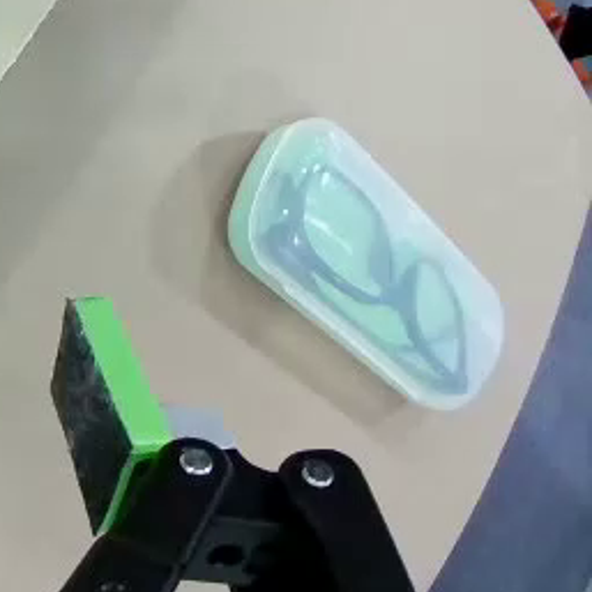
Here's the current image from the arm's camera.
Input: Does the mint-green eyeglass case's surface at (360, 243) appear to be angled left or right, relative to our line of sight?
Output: right
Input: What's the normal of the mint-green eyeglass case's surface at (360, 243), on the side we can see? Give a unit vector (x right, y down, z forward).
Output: [0.69, -0.01, -0.72]
